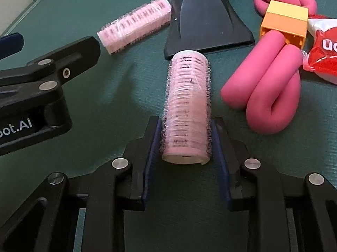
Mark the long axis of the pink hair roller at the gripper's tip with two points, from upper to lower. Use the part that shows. x=187, y=50 and x=187, y=164
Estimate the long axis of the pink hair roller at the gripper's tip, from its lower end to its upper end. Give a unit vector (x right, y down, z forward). [0.04, -0.94, 0.35]
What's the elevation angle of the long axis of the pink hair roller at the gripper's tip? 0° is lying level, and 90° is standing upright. 0 degrees
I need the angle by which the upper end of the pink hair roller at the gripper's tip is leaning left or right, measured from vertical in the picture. 0 degrees
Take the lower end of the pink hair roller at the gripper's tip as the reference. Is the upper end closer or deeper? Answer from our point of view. Deeper
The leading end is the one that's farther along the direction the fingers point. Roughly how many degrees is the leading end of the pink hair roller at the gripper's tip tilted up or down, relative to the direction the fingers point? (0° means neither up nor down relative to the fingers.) Up by 39 degrees
